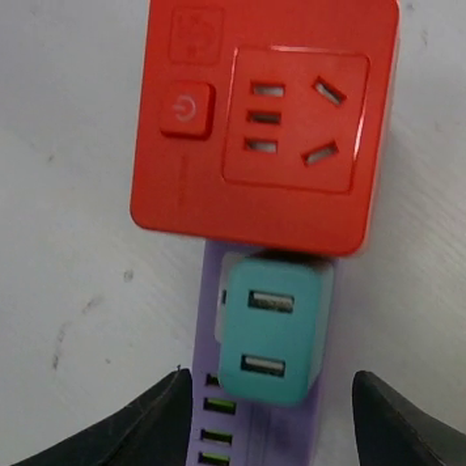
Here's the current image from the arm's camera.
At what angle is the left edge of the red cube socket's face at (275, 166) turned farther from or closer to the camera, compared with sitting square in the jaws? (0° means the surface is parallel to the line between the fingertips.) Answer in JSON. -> {"direction": "farther", "degrees": 9}
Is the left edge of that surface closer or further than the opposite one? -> Further.
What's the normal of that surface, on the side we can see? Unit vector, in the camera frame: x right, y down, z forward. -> [-0.23, -0.03, -0.97]
